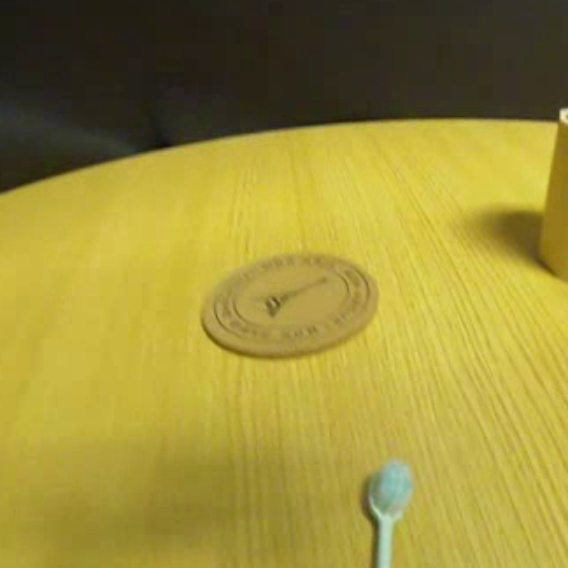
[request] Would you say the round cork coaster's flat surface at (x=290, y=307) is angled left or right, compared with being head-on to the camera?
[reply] left
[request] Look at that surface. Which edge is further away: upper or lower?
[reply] the upper edge
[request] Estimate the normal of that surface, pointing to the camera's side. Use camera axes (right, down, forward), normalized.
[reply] (-0.12, -0.82, -0.55)
